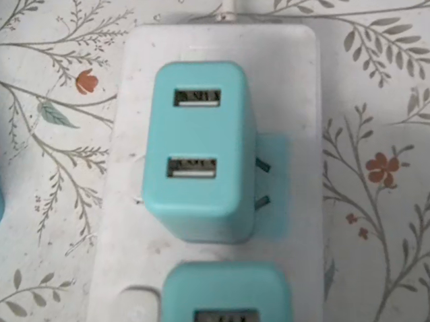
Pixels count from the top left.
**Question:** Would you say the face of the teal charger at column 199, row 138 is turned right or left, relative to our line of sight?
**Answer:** left

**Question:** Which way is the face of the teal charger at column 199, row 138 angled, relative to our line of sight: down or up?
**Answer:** up

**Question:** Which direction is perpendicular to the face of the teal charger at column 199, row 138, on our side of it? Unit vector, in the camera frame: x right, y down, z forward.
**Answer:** x=-0.15, y=-0.27, z=-0.95

